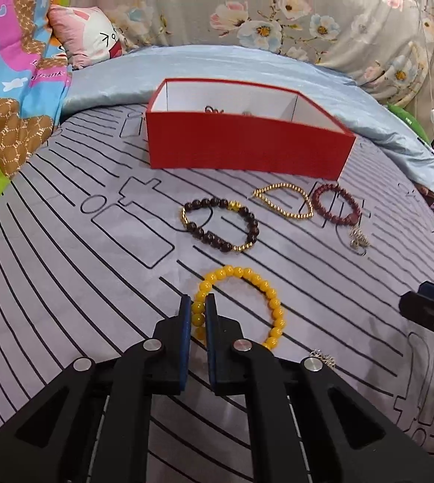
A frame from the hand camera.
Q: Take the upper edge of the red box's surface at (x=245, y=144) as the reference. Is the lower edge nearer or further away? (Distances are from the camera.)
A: Further away
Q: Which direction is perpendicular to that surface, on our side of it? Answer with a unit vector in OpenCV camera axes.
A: x=0.07, y=0.80, z=-0.59
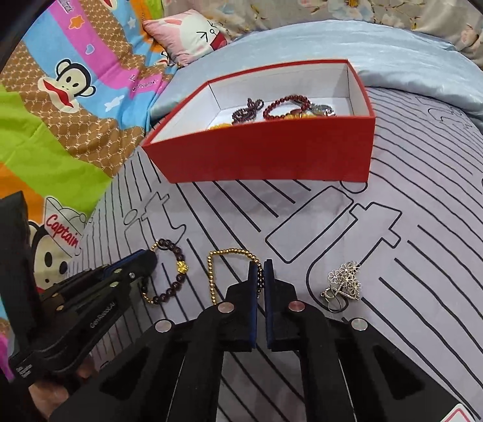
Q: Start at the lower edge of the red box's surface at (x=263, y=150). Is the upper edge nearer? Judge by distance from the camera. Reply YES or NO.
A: YES
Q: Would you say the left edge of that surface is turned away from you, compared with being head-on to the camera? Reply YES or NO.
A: YES
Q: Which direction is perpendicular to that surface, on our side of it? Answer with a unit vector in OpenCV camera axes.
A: x=-0.27, y=0.84, z=-0.47
